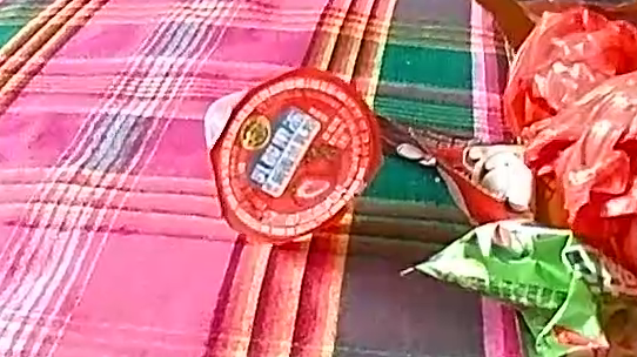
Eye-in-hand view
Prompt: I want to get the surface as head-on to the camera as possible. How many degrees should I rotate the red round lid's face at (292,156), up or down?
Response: turn it up by 13°

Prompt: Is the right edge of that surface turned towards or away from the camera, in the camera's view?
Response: away from the camera

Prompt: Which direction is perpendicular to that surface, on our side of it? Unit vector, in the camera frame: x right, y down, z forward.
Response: [0.38, 0.24, -0.89]

